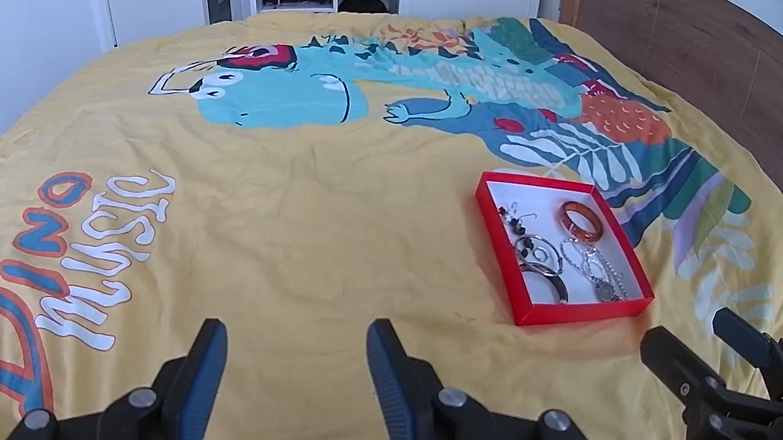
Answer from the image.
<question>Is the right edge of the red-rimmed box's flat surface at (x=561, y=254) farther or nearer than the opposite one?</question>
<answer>farther</answer>
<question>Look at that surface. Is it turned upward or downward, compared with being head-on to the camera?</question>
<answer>upward</answer>
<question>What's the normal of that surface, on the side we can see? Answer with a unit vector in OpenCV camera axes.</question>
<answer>x=0.16, y=-0.71, z=-0.68</answer>
